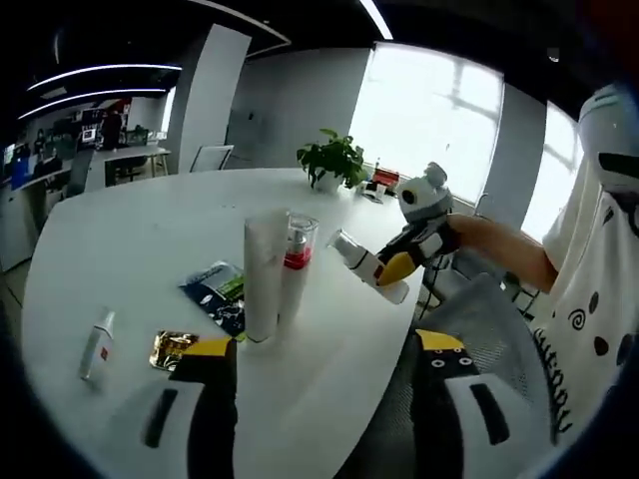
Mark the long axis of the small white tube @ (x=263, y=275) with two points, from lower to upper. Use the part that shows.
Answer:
(x=259, y=342) and (x=271, y=208)
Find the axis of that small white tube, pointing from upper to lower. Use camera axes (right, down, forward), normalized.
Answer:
(-0.21, 0.90, 0.37)
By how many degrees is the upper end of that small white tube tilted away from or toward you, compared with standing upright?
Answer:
away by 3 deg
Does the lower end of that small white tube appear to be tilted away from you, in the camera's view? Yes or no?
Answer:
yes
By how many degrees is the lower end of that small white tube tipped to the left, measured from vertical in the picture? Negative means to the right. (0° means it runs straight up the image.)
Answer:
5
